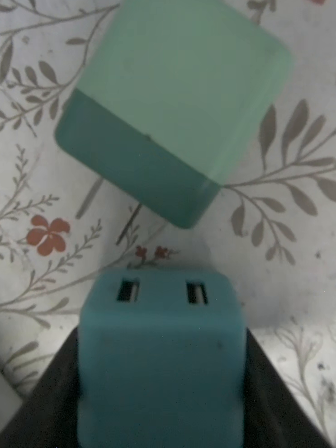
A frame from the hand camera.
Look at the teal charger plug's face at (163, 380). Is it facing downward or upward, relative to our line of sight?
Downward.
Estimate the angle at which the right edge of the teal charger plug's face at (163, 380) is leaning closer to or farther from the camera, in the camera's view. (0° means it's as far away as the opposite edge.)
Farther from the camera by 2 degrees.
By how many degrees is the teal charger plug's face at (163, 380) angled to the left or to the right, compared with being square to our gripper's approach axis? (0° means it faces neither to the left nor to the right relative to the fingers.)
To the right by 1 degree.
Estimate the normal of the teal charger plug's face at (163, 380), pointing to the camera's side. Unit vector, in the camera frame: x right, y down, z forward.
[0.04, 0.21, -0.98]
